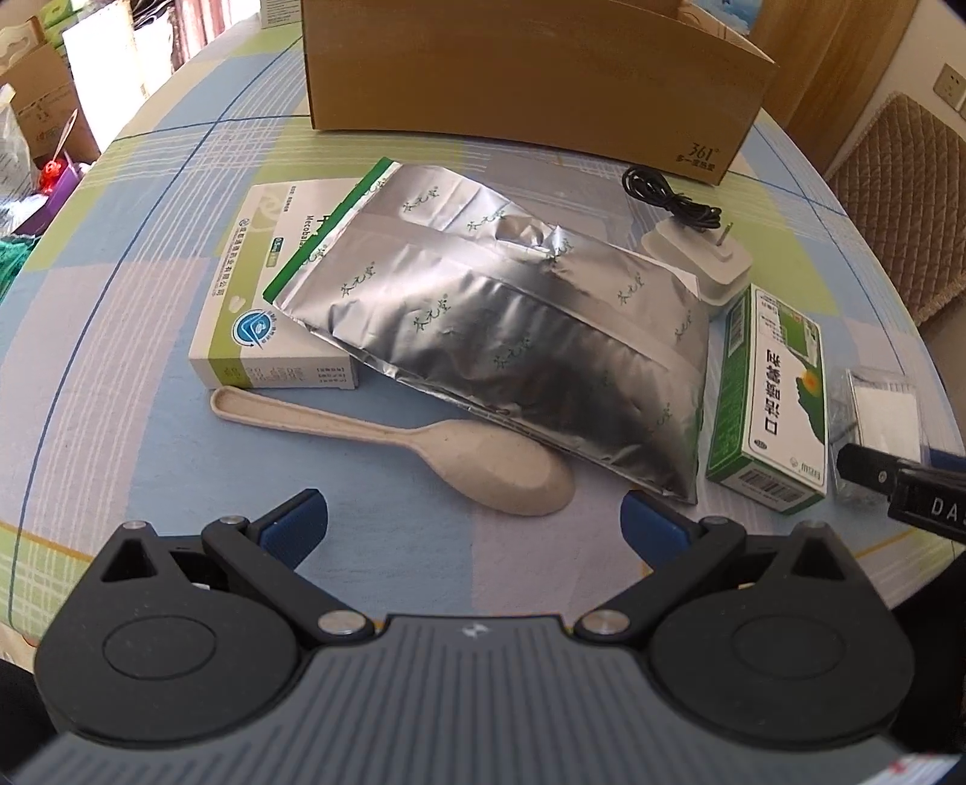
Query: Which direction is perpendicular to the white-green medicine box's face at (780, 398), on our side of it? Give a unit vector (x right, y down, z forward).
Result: (0.12, -0.48, -0.87)
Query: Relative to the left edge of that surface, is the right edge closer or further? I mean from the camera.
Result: Further
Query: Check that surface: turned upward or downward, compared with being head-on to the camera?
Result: Upward
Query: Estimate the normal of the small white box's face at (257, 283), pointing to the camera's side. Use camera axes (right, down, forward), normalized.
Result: (0.14, -0.48, -0.87)
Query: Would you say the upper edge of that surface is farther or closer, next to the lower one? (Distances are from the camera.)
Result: Farther
